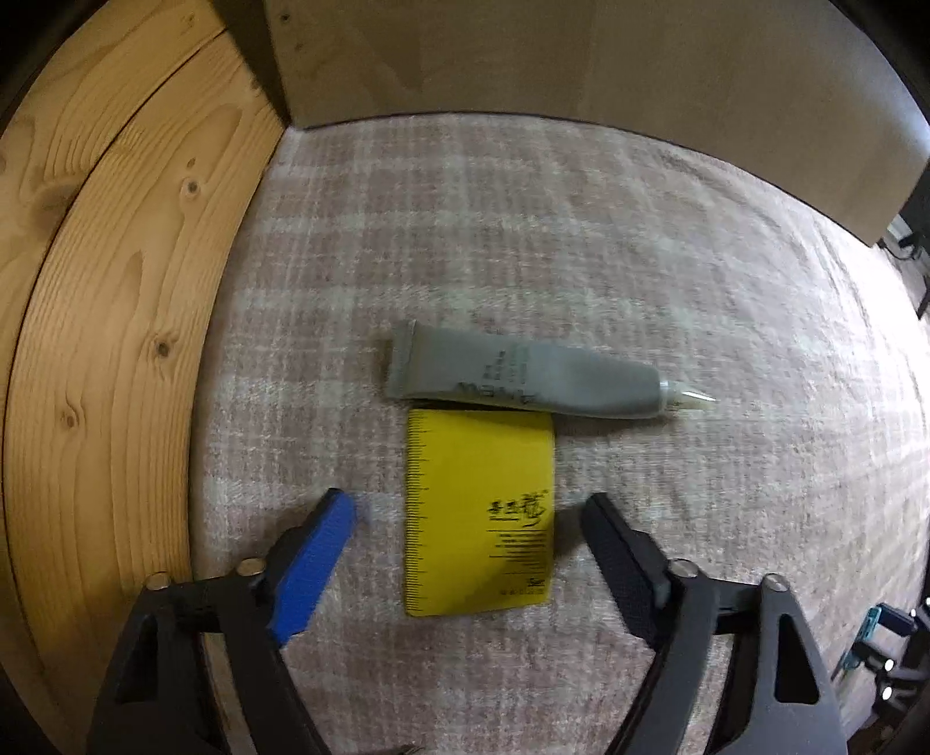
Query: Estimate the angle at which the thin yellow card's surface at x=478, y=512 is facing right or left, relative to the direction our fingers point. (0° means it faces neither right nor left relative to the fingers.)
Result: left by 1 deg
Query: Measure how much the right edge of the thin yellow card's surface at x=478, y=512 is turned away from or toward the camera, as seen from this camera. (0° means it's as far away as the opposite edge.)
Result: away from the camera by 2 deg
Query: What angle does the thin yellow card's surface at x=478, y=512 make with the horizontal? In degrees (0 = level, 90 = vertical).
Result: 0 deg
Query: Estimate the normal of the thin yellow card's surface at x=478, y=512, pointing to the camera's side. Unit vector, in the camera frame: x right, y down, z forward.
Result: (0.00, -0.25, -0.97)
